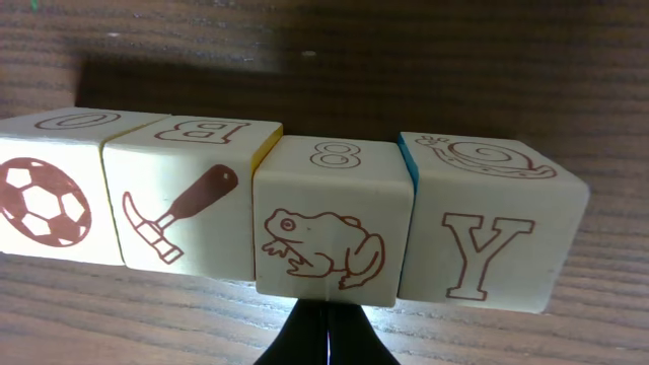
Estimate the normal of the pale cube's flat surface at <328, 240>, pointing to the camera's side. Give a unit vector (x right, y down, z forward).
x=-0.09, y=0.39, z=-0.92
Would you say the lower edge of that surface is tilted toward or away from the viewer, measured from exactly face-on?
away
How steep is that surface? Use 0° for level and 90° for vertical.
1°
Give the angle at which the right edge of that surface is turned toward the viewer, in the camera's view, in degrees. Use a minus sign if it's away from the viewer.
5
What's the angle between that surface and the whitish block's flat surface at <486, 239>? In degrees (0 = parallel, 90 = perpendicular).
0°
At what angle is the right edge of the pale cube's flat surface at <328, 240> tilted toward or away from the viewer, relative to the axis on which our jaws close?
toward by 5°
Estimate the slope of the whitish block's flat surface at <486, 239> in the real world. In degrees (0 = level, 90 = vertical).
1°
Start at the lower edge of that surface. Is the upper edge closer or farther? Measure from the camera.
closer
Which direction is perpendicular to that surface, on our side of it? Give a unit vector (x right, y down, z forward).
x=-0.09, y=0.38, z=-0.92
